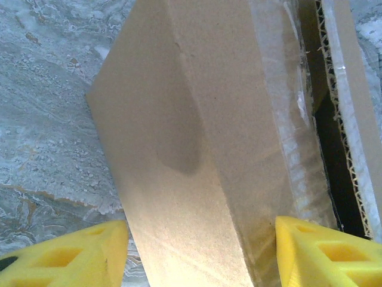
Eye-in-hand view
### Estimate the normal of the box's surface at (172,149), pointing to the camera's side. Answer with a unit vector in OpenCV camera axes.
[-0.81, 0.28, -0.52]

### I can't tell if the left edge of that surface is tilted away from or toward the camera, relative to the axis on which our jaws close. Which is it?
away

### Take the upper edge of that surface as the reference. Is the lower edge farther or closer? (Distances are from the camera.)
farther

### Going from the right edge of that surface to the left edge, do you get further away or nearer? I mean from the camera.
further away

